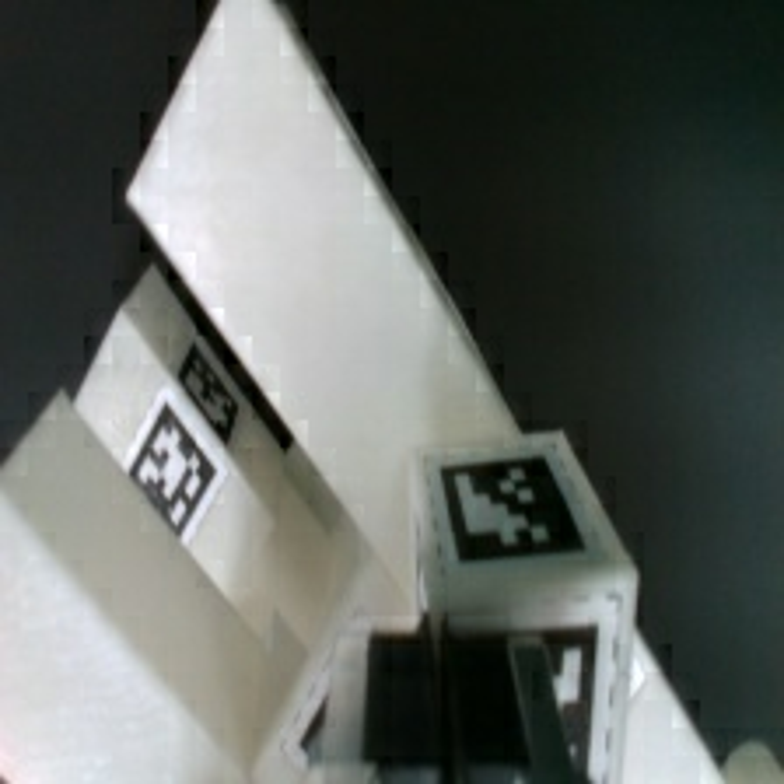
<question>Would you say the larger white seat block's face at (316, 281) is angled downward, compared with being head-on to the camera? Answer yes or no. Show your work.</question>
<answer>Normal (right, down, forward): (0.03, 0.28, -0.96)
Result: yes</answer>
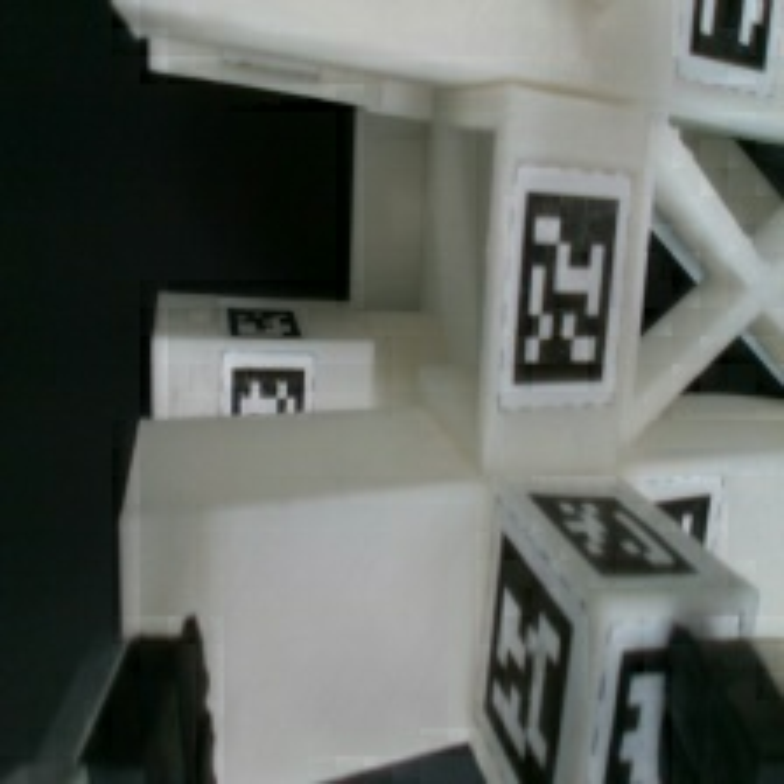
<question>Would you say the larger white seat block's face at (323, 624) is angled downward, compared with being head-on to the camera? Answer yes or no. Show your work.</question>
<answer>Normal (right, down, forward): (0.32, 0.18, -0.93)
Result: yes</answer>
